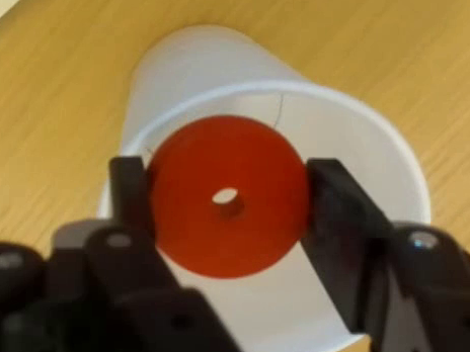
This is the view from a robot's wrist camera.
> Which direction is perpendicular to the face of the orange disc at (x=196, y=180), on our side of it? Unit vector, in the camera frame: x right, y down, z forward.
[0.10, 0.25, -0.96]
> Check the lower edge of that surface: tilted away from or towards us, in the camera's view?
away from us
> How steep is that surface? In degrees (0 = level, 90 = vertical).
14°
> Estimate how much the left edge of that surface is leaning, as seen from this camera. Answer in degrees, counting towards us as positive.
3
